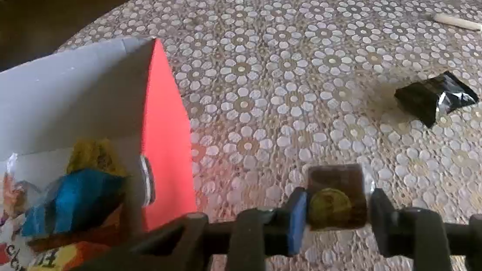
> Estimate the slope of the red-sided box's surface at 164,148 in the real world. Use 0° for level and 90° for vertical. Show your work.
Normal (right, down, forward): (0.99, -0.16, -0.04)
Up: (-0.11, -0.51, -0.85)
Result: 89°
